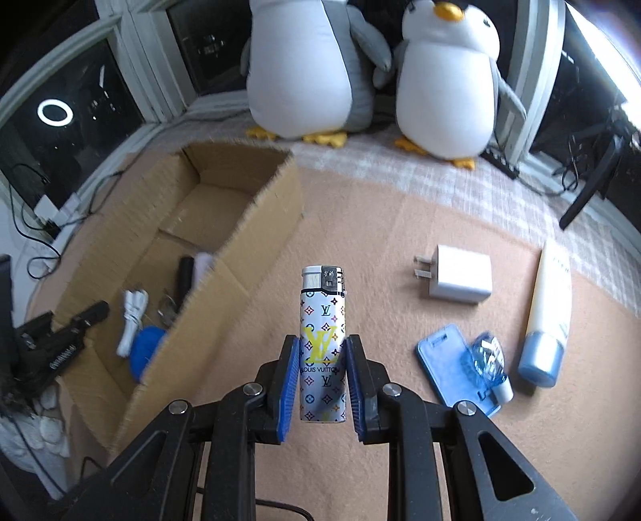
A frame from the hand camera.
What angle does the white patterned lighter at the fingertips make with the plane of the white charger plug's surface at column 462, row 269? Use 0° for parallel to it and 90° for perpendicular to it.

6 degrees

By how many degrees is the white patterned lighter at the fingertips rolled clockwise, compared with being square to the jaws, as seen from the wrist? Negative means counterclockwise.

1

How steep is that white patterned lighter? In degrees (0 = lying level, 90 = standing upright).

8 degrees

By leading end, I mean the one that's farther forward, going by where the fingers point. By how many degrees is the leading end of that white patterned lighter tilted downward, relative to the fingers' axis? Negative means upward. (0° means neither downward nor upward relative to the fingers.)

-55

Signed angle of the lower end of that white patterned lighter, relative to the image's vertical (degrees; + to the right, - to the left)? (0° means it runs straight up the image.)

-1

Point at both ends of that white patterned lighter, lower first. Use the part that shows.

column 322, row 423 and column 324, row 265

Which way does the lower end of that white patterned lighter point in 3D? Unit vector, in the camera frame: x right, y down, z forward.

x=-0.02, y=0.91, z=-0.41

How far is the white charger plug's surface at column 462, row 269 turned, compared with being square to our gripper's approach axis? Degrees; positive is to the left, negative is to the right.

7

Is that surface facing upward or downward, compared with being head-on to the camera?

Upward

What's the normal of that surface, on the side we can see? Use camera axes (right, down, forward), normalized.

x=-0.10, y=-0.50, z=-0.86

